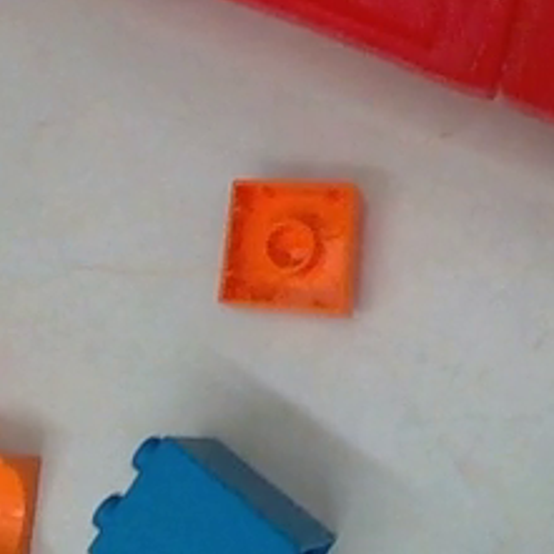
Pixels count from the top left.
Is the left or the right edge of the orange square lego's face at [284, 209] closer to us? right
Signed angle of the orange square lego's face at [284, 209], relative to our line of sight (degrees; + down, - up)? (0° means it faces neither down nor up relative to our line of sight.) -8
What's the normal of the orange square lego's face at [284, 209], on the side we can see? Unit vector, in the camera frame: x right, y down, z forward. x=-0.24, y=-0.07, z=-0.97
